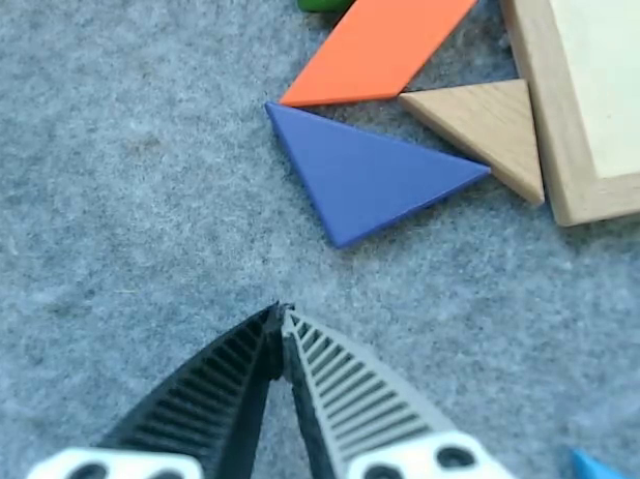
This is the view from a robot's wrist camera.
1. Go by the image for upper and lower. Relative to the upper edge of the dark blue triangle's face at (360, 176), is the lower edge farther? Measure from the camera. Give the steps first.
Normal (right, down, forward): (-0.07, -0.11, -0.99)
Result: Nope.
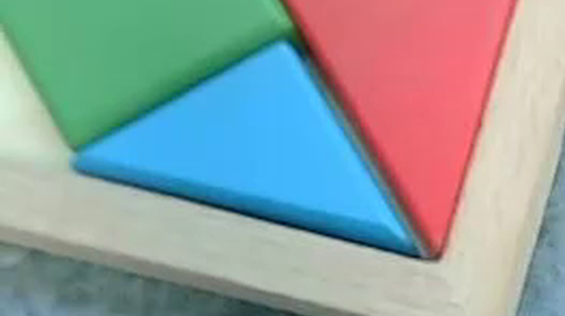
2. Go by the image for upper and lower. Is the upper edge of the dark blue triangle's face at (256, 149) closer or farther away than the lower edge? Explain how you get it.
Normal (right, down, forward): (-0.34, -0.40, -0.85)
Result: Farther away.
